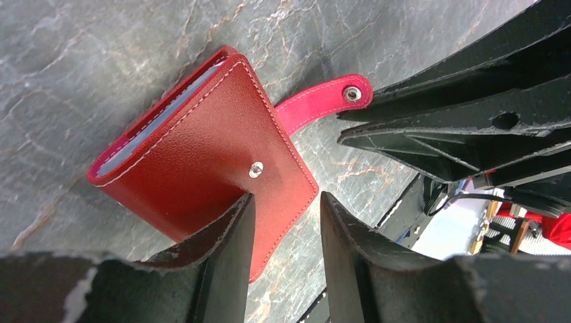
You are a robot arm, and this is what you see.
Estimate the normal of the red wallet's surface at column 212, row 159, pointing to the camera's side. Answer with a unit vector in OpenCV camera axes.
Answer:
x=0.69, y=0.32, z=-0.65
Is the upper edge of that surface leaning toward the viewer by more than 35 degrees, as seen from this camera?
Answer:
no
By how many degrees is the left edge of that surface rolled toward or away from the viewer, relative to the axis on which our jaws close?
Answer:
44 degrees toward
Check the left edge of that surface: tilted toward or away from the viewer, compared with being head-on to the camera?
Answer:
toward
